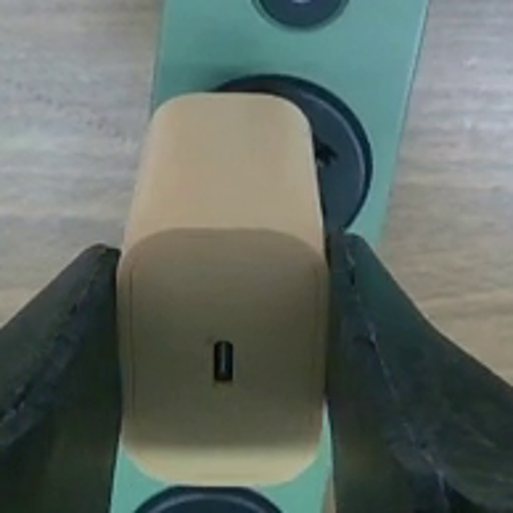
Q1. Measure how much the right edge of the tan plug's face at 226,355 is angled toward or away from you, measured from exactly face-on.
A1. 3 deg toward.

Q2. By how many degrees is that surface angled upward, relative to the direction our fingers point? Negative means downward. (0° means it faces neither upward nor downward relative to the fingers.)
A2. 30

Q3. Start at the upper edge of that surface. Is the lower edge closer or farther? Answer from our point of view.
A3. Farther.

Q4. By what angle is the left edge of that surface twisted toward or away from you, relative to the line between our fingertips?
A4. 0 deg.

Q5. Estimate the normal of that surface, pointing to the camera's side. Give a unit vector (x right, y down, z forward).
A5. x=-0.01, y=0.45, z=-0.89

